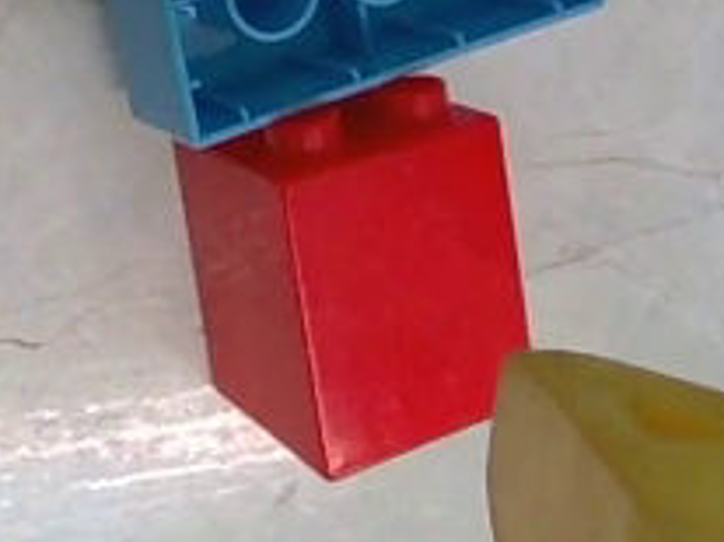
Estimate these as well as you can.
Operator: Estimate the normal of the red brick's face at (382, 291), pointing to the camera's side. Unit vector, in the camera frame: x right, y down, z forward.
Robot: (0.52, 0.27, -0.81)
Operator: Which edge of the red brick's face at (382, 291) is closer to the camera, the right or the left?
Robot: left
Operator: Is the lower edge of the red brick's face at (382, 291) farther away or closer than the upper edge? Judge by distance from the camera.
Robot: farther away
